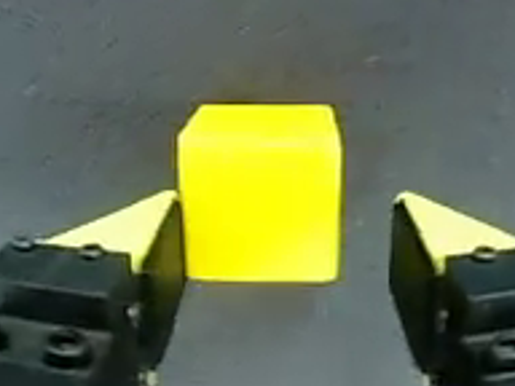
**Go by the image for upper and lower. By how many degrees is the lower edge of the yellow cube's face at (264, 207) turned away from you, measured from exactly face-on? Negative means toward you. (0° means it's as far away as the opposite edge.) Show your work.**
Normal (right, down, forward): x=-0.06, y=0.35, z=-0.94
Result: 22

